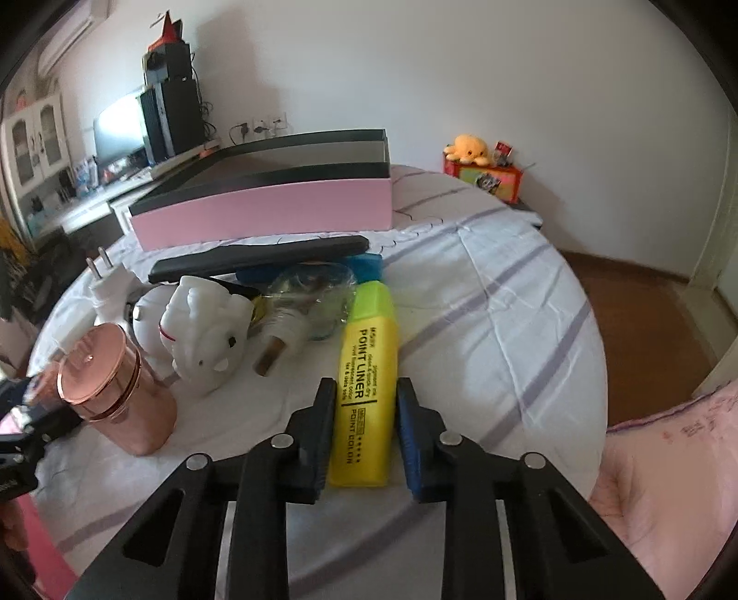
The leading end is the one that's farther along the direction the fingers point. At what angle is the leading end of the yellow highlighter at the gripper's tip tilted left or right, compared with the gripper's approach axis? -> 6° right.
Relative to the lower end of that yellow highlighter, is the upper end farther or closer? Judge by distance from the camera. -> Farther.
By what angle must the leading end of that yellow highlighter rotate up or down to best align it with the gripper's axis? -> Turn it 36° down.
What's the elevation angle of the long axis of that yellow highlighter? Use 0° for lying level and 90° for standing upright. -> 6°.
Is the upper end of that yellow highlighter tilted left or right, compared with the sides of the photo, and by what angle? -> 5° right.
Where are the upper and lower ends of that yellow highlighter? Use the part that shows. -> [375, 280] and [356, 489]
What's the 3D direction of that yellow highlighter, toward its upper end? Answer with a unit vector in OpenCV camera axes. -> (0.07, -0.73, 0.68)
